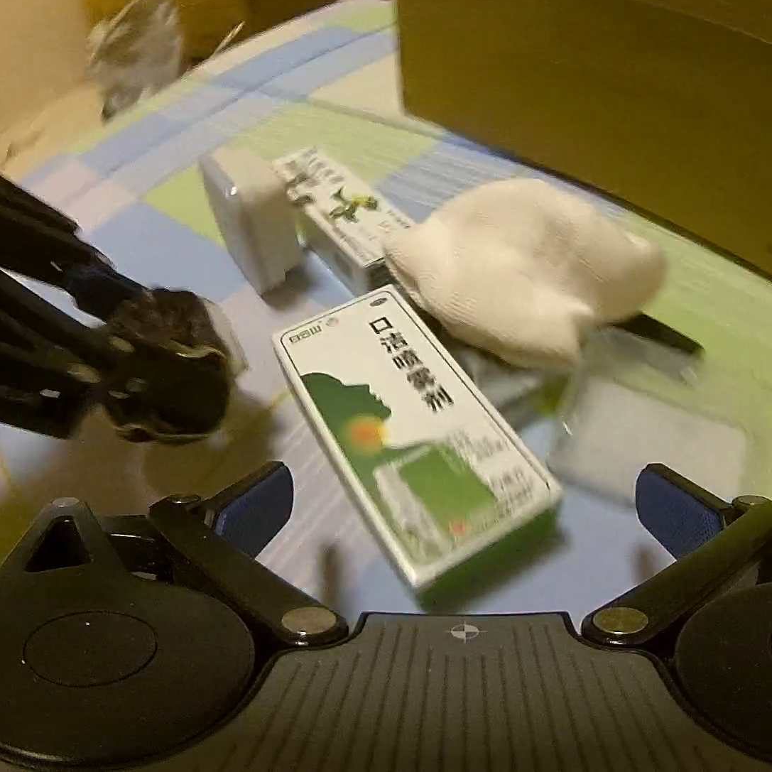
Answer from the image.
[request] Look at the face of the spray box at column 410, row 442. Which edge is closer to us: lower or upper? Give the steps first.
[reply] Normal (right, down, forward): x=-0.11, y=-0.56, z=-0.82
Result: The lower edge.
